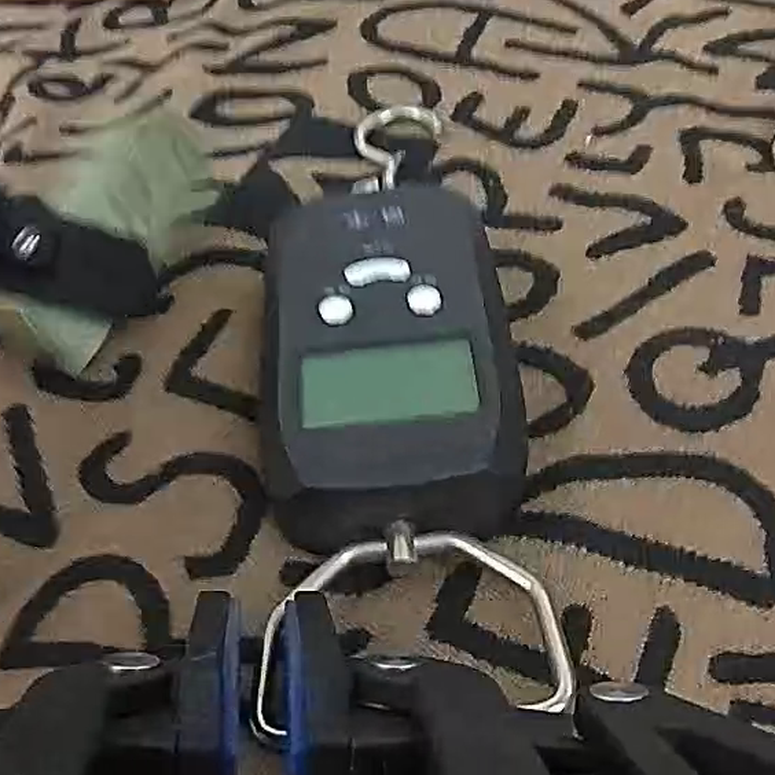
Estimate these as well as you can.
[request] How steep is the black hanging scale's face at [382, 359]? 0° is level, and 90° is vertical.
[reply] 1 degree
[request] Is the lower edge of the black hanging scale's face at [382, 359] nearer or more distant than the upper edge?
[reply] nearer
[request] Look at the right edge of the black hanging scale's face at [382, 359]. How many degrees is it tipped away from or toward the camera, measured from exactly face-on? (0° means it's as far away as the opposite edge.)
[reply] toward the camera by 8 degrees
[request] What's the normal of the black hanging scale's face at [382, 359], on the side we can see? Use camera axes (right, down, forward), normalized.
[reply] (-0.09, -0.68, -0.73)
